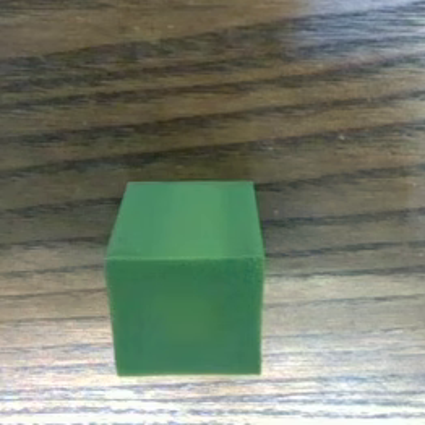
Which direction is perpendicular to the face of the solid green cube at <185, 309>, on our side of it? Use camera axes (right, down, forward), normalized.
[-0.01, 0.48, -0.88]

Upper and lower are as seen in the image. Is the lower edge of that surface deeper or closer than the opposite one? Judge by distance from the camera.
deeper

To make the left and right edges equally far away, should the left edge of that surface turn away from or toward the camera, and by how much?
turn it toward the camera by 4°

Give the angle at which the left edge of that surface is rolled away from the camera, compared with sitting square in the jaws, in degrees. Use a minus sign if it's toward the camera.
-4

